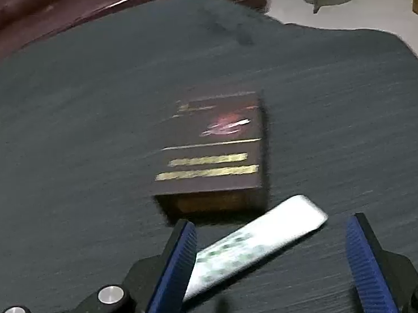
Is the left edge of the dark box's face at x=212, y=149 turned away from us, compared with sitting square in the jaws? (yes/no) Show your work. Normal (right, down, forward): (-0.25, -0.68, -0.69)
Line between the fingertips: (0.99, 0.01, -0.16)
Result: yes
